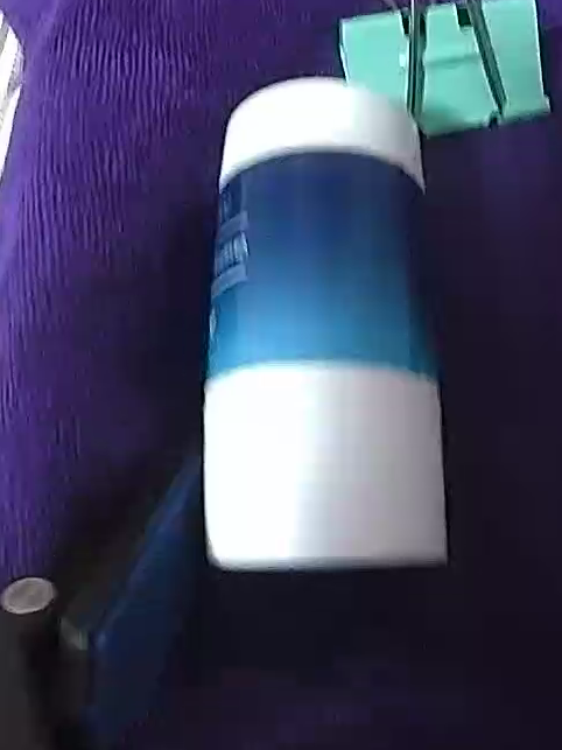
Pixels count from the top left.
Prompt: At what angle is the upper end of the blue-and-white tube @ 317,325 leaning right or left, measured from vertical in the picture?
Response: 0°

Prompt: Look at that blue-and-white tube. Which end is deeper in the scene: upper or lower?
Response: The upper end

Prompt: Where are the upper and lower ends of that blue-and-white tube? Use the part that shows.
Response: 322,77 and 322,573

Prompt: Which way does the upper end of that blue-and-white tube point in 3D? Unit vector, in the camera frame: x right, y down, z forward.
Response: x=0.01, y=-0.97, z=0.26

